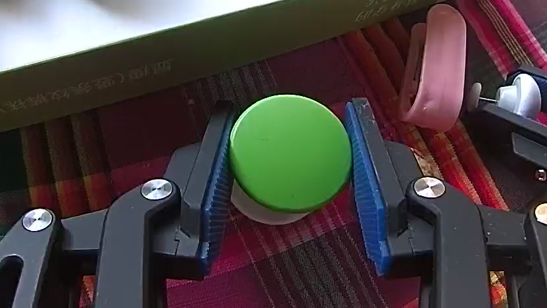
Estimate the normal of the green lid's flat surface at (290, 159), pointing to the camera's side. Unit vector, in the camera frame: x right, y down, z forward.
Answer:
x=0.10, y=-0.29, z=-0.95
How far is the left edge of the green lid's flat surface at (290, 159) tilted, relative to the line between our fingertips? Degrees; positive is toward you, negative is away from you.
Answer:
7
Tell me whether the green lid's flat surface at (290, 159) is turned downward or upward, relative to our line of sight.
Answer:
up
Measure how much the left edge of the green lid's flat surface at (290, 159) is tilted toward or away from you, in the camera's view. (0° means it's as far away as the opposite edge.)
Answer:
toward by 8 degrees
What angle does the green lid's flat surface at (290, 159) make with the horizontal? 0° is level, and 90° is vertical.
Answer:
3 degrees
